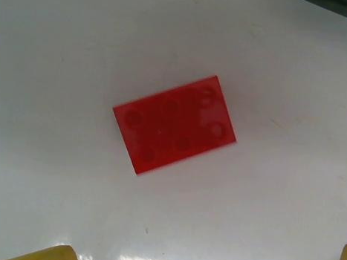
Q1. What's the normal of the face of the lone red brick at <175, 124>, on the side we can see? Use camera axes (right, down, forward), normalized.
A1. [0.06, 0.08, -1.00]

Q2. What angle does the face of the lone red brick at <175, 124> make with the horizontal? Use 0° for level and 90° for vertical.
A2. 3°.

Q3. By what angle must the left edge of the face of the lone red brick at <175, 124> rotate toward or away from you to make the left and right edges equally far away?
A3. Turn it away from me by 4°.

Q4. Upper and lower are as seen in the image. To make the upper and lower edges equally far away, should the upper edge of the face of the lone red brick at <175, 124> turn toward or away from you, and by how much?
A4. Turn it away from me by 4°.

